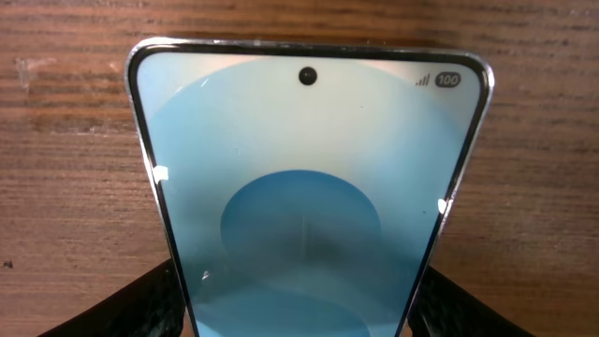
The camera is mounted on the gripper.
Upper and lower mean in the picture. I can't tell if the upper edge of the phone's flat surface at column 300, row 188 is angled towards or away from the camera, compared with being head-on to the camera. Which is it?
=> towards
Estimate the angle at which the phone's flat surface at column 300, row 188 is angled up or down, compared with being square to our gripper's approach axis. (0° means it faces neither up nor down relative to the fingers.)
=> down by 2 degrees
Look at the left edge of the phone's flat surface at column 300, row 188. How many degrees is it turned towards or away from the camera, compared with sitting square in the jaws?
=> away by 1 degree
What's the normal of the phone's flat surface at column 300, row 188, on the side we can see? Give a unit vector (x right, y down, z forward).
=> (-0.02, 0.47, -0.88)
